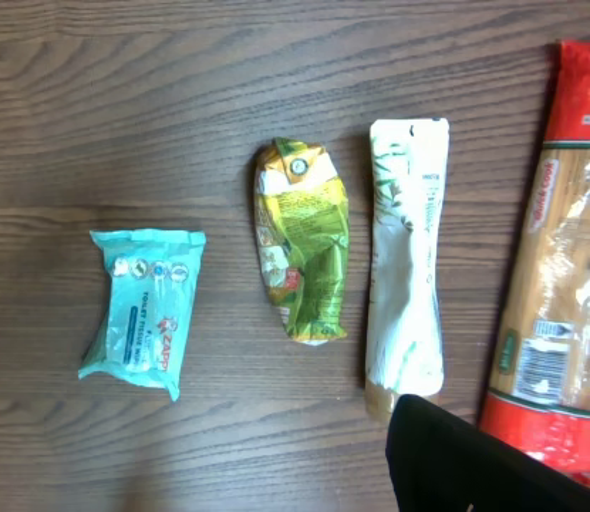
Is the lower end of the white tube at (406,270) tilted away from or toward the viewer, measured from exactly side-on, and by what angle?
12° away

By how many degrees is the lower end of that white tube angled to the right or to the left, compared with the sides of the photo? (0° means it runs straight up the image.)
1° left

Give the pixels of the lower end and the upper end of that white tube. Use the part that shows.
(401,424) and (409,117)

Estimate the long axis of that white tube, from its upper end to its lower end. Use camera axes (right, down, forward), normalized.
[0.01, 0.99, 0.17]

